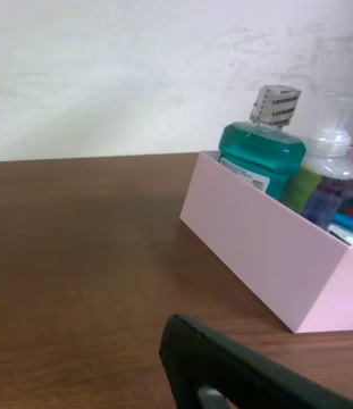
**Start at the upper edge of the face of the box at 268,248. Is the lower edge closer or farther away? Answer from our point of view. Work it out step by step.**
Normal (right, down, forward): [-0.87, 0.08, -0.50]
Result: farther away

